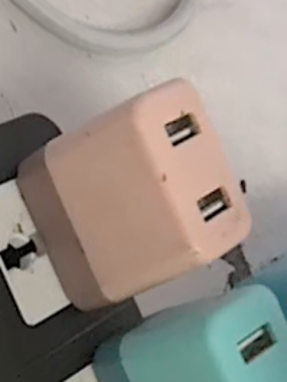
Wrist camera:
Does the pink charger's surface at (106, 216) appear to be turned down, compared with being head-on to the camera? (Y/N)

Y

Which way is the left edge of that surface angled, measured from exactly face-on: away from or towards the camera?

Away from the camera

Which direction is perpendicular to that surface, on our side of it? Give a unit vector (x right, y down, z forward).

x=-0.59, y=0.27, z=-0.76

